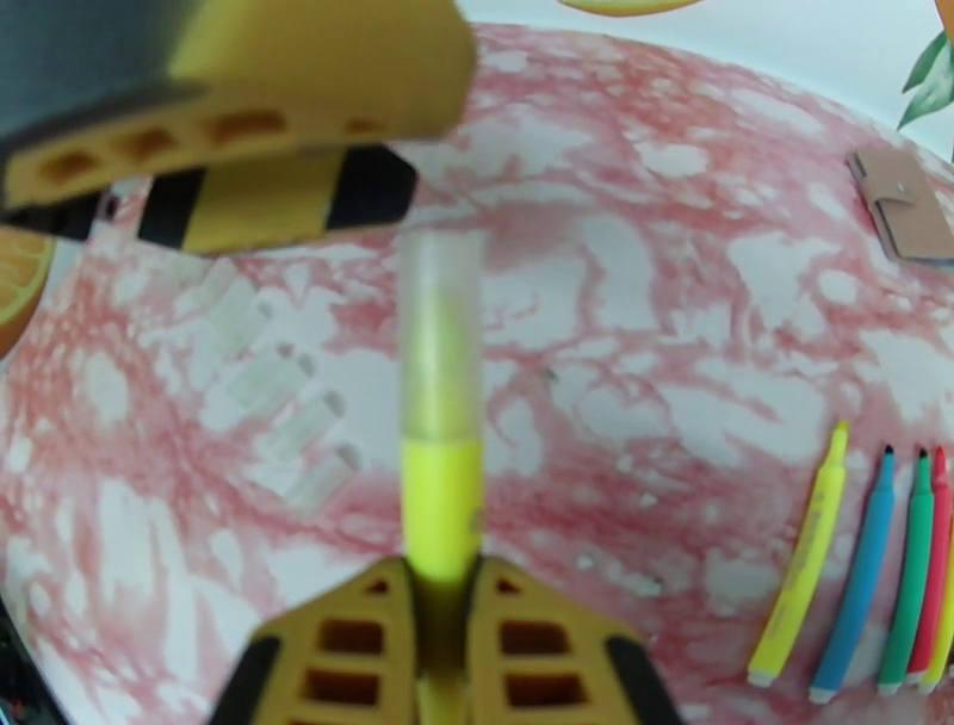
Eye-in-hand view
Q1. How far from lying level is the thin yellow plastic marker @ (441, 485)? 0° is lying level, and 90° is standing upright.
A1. 28 degrees

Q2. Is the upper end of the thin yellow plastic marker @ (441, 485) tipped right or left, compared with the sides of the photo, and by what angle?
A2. 1 degree left

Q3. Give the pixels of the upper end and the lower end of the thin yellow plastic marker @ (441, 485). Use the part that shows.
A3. (440, 235) and (444, 724)

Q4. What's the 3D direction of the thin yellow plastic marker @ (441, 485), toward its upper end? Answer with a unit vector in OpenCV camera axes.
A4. [-0.01, -1.00, -0.01]

